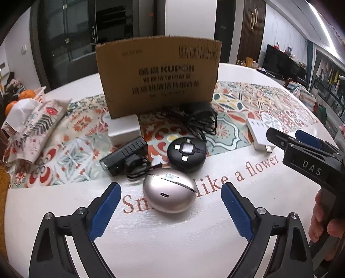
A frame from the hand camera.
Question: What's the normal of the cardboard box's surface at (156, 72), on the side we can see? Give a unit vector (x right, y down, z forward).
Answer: (0.32, 0.69, -0.65)

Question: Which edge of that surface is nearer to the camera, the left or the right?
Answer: Left.

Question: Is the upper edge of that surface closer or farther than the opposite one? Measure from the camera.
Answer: Closer.

